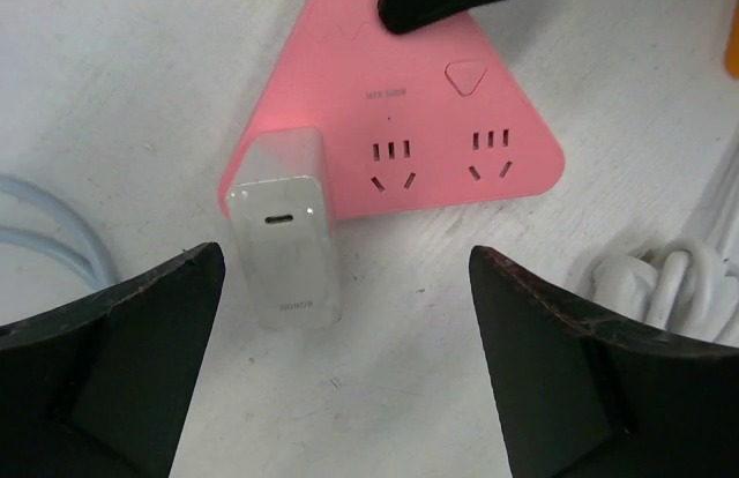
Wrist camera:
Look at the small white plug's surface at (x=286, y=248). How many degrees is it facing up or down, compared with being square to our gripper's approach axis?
30 deg up.
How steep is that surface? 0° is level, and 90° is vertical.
13 deg.
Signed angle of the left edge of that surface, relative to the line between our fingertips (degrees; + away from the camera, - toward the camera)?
-5
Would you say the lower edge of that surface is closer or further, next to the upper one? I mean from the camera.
Further.
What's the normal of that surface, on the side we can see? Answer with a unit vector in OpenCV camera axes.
x=0.09, y=0.42, z=-0.90
